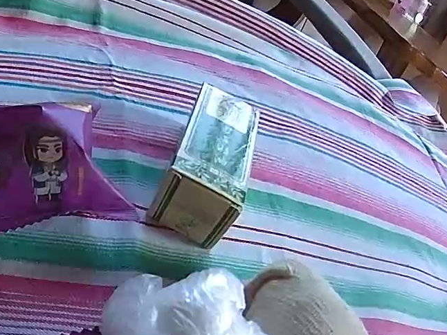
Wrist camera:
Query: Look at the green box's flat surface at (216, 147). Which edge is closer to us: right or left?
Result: the left edge
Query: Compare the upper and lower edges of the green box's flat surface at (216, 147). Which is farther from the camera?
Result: the upper edge
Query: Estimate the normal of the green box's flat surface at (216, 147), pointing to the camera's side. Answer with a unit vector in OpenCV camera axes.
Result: x=0.42, y=-0.66, z=-0.62
